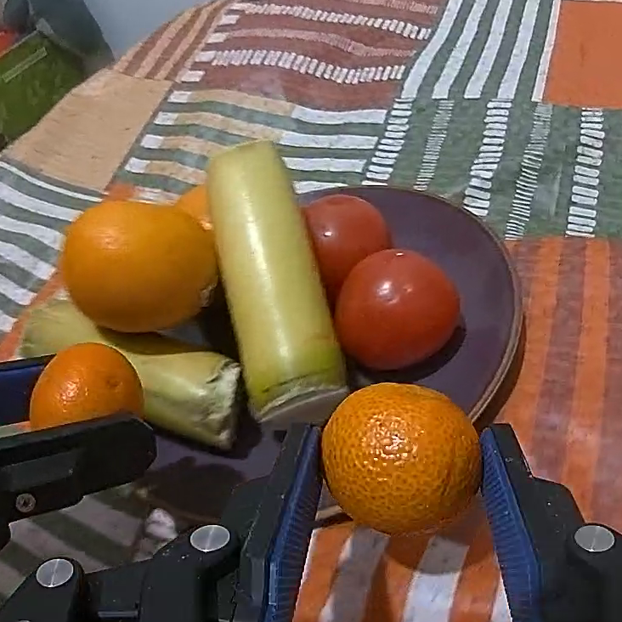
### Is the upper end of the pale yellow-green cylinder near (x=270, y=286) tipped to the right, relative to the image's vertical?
No

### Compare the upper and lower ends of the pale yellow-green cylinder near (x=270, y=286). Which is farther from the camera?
Upper

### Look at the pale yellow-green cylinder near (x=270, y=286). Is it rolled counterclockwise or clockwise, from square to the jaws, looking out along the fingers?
CCW

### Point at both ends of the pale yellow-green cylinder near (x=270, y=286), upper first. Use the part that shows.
(x=238, y=145) and (x=308, y=426)

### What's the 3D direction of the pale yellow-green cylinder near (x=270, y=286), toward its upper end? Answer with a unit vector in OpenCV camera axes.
x=-0.26, y=-0.92, z=0.30

